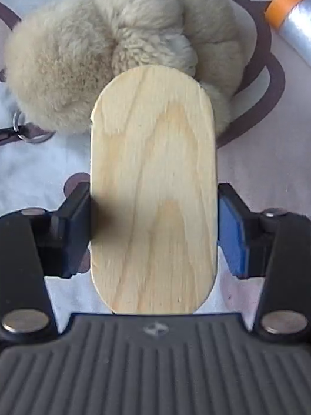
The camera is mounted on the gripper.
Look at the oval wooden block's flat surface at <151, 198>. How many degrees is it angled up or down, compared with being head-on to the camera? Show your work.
Normal (right, down, forward): [-0.04, 0.10, -0.99]
Result: Down by 5°.
